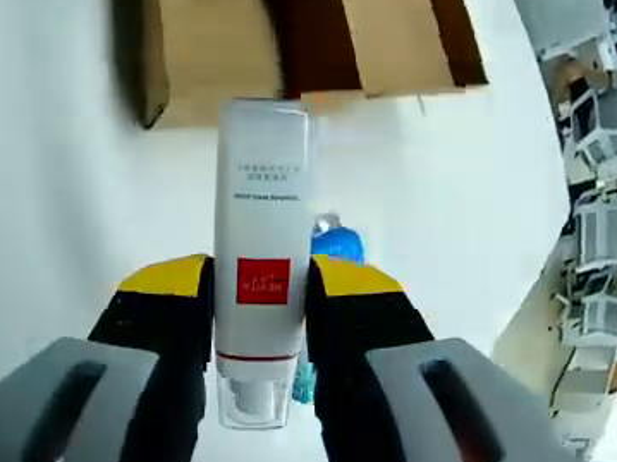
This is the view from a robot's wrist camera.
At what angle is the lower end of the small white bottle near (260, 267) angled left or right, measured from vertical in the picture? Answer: Left by 2 deg.
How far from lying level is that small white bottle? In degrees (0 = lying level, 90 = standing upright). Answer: 12 deg.
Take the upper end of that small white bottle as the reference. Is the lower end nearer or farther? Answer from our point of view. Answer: Farther.
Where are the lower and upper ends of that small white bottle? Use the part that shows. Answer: (254, 428) and (263, 101)
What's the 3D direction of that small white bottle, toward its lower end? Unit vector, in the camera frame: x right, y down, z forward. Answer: (-0.03, 0.95, 0.30)
